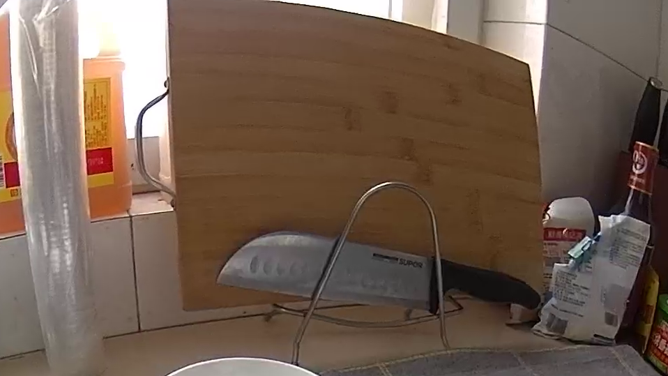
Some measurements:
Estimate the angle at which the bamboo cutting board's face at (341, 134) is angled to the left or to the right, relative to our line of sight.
28° to the right.
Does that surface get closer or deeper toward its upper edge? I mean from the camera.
Deeper.
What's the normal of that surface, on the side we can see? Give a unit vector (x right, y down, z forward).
x=0.44, y=-0.14, z=-0.89
